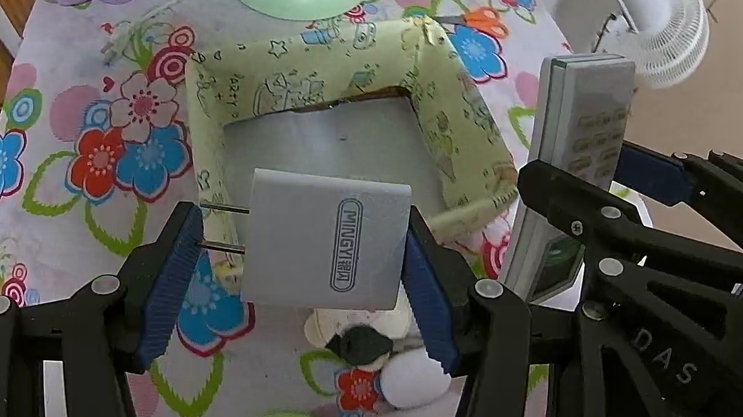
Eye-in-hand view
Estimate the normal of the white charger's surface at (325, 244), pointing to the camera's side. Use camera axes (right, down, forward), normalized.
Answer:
[0.23, 0.11, -0.97]
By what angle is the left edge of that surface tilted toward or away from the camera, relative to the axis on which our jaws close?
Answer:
1° toward the camera
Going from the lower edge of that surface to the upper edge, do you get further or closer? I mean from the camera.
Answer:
Closer
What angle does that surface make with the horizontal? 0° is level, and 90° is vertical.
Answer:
24°
